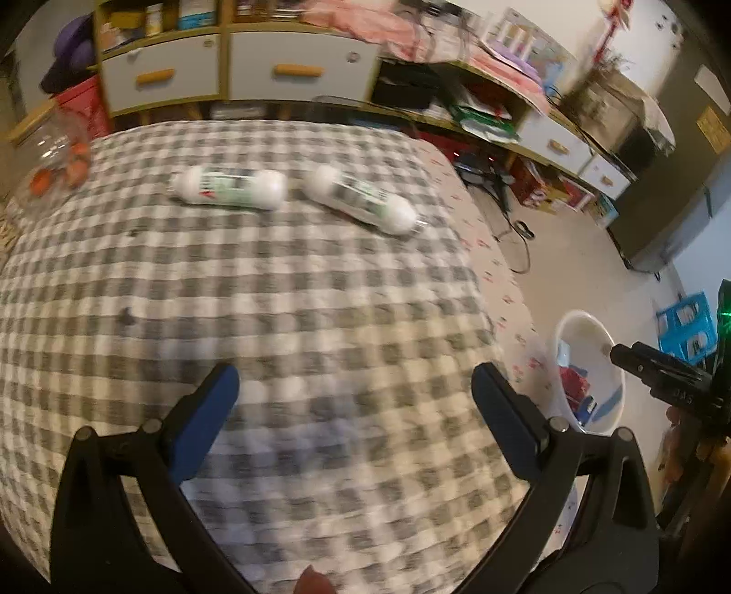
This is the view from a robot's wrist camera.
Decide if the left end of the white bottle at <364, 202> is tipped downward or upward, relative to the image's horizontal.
Up
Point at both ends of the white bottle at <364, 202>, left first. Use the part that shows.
<305, 176> and <422, 231>
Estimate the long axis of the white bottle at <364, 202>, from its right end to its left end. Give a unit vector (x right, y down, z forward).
(-0.90, -0.43, -0.09)
